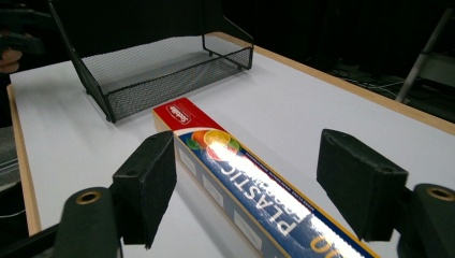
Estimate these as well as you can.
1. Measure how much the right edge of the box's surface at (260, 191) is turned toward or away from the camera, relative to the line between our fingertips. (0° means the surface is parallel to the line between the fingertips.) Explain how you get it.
Normal (right, down, forward): x=-0.03, y=-0.76, z=-0.65
Line between the fingertips: x=1.00, y=0.01, z=0.01
Result: 2 deg toward
